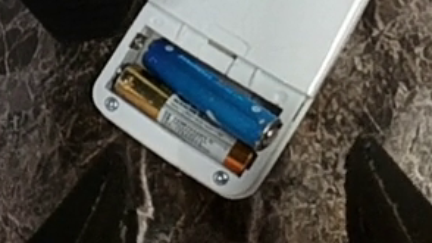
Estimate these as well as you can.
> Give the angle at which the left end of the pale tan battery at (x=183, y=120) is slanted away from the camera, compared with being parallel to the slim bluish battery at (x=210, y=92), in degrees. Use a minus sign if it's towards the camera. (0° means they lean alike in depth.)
-4
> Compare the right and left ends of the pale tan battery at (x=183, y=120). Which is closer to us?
right
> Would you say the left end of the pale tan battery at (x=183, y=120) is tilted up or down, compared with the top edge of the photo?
up
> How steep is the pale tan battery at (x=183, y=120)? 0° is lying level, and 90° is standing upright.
5°
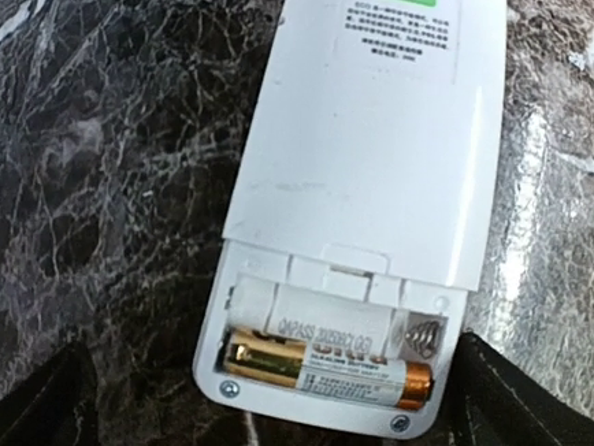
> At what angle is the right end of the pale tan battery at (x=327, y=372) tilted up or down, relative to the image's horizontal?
12° down
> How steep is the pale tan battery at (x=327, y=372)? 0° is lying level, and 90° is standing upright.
0°
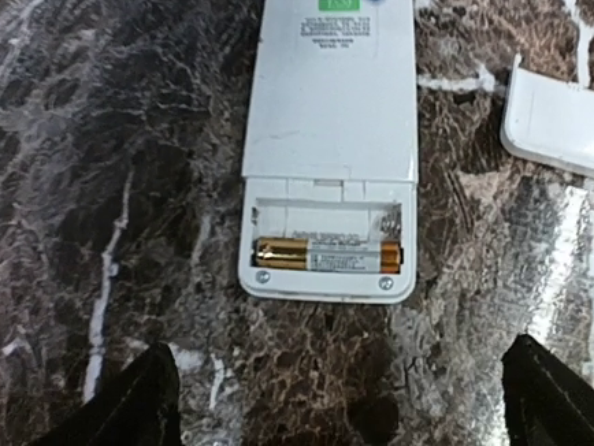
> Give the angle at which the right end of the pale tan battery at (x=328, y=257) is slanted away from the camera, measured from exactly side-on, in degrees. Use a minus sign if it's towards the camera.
-6
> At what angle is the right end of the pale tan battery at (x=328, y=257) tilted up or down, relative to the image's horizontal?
3° down
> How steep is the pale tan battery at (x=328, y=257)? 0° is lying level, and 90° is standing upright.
2°
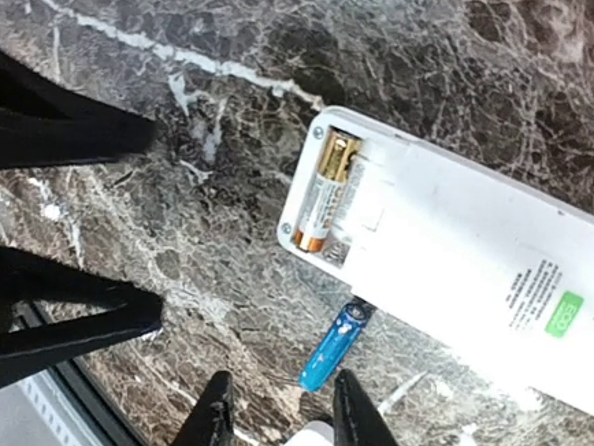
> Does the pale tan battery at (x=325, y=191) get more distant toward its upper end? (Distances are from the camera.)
no
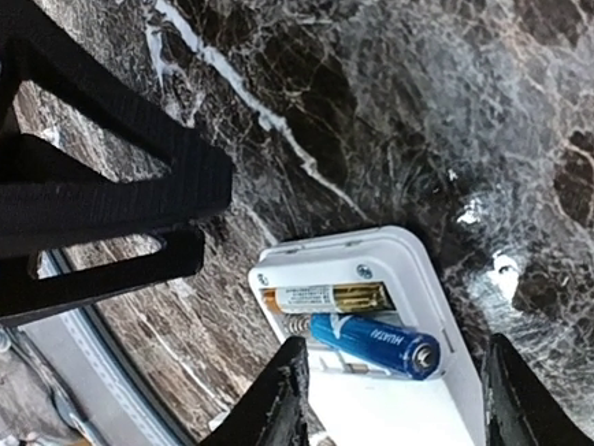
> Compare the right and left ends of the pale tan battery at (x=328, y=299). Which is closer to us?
right
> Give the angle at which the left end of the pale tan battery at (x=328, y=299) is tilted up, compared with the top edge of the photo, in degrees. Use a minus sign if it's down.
-2
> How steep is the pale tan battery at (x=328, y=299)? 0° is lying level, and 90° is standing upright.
3°
